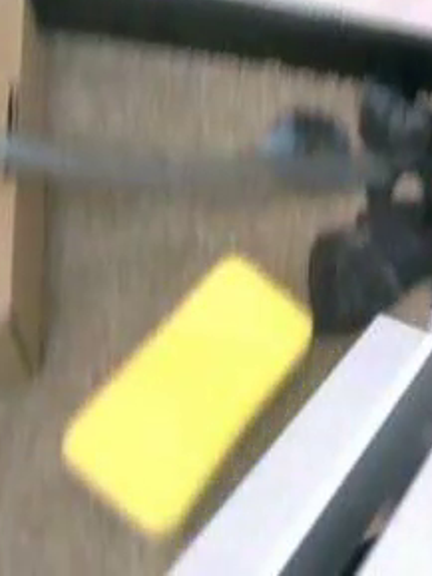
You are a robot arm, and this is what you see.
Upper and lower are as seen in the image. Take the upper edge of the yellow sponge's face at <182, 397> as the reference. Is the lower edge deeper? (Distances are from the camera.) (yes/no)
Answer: no
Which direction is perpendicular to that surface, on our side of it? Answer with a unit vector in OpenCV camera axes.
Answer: [-0.03, -0.47, -0.88]
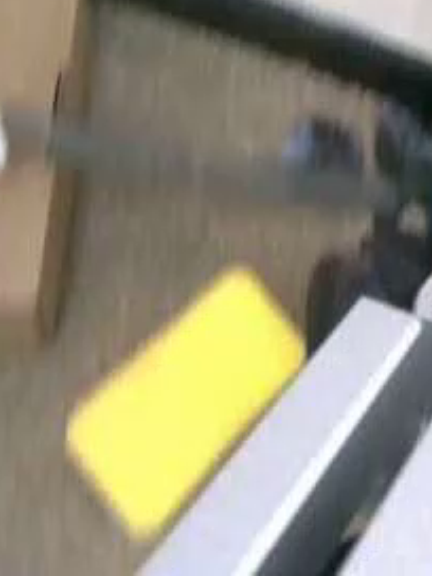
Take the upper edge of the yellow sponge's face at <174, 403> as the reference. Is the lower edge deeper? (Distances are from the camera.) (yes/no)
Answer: no
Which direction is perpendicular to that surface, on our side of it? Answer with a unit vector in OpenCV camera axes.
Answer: [0.07, -0.35, -0.94]
